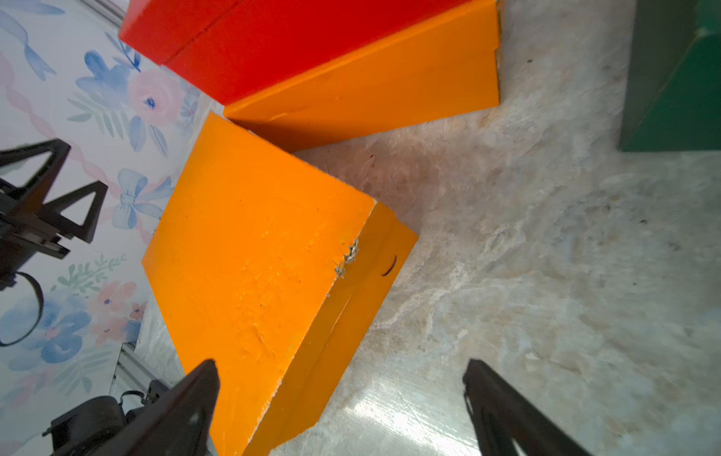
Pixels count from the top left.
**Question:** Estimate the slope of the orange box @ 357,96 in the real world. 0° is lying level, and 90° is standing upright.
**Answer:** 2°

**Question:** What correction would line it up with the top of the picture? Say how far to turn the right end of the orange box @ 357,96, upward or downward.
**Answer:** turn it 16° down

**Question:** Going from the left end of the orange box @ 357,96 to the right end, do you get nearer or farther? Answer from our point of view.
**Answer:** nearer

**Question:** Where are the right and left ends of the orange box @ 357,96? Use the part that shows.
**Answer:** 499,54 and 231,132

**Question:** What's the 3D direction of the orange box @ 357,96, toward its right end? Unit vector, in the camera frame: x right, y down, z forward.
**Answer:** (0.87, 0.02, -0.49)

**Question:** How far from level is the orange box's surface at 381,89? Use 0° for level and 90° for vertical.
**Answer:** 89°

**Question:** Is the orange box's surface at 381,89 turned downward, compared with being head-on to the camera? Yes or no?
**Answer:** yes

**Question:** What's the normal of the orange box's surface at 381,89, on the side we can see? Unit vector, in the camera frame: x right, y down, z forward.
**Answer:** (-0.12, 0.98, -0.18)

